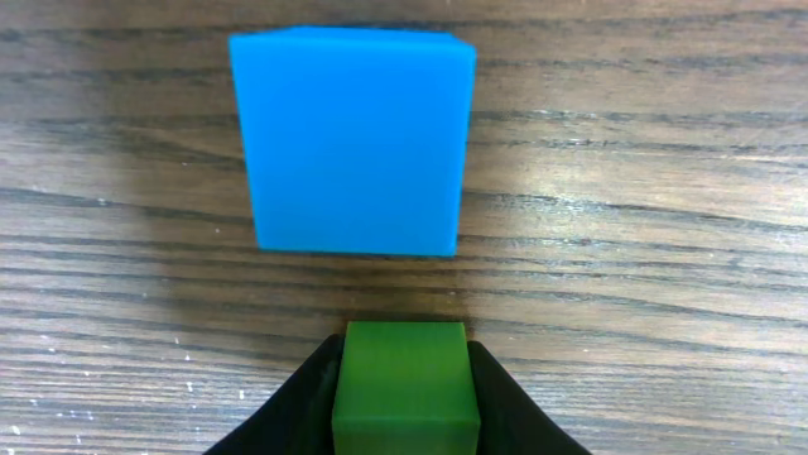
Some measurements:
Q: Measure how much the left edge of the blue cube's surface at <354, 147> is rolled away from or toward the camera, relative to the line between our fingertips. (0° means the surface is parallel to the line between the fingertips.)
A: 0 deg
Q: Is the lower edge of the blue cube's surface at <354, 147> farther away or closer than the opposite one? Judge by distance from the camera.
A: farther away
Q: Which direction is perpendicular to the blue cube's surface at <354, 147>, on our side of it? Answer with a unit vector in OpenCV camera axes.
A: [-0.02, 0.45, -0.89]
